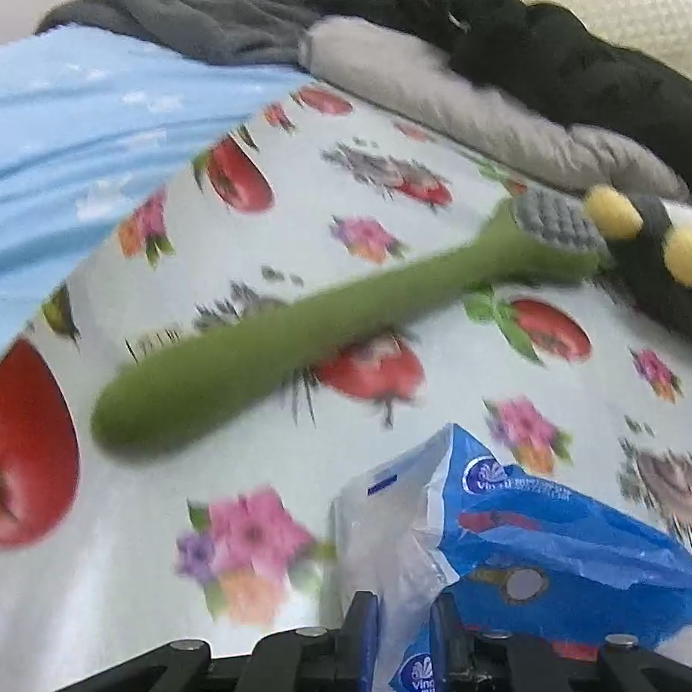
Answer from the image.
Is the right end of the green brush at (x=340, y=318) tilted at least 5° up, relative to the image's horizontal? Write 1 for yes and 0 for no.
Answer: 1
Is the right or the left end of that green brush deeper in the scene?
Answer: right
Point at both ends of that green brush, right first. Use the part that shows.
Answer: (x=595, y=219) and (x=97, y=441)
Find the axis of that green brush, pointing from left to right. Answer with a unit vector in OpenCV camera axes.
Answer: x=0.65, y=-0.33, z=0.69
